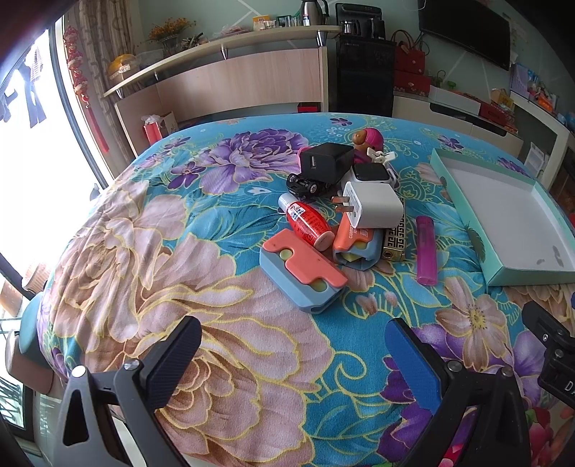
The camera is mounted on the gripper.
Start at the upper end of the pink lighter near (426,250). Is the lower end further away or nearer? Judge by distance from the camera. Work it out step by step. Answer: Ends: lower (425,285); upper (425,215)
Axis, upper to lower (right, down, forward): (-0.38, 0.72, -0.58)
Result: Nearer.
